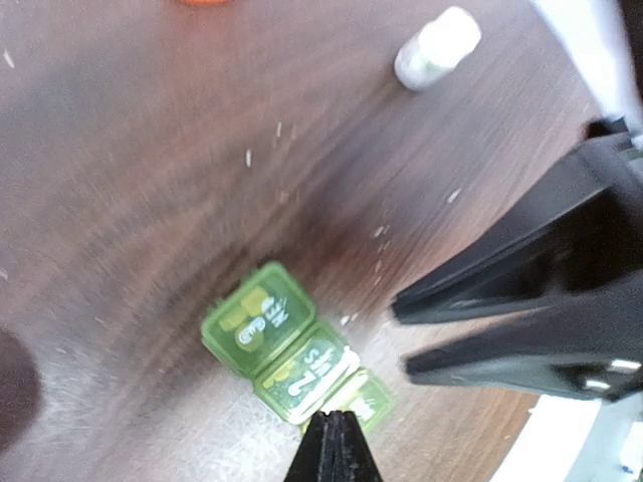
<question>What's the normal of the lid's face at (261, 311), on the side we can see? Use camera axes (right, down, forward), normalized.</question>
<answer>(0.33, -0.16, -0.93)</answer>
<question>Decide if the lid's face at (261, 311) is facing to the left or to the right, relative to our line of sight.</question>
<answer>right</answer>
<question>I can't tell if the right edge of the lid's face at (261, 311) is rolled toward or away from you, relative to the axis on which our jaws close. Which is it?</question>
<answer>away</answer>
